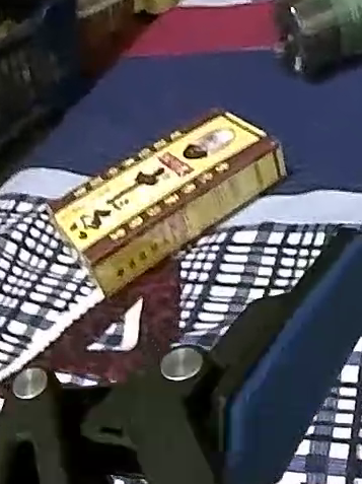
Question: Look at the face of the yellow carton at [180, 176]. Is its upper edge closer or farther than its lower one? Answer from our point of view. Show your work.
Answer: Normal (right, down, forward): (-0.28, -0.74, -0.61)
Result: farther

